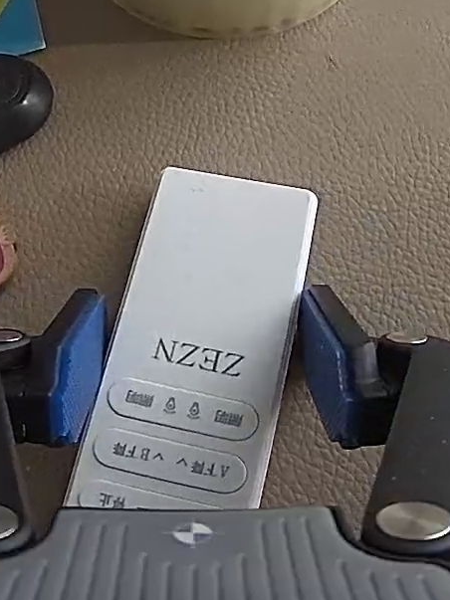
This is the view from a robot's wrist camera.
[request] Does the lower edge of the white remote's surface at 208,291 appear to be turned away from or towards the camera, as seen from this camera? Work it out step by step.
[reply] Normal (right, down, forward): (0.01, -0.34, -0.94)
Result: towards
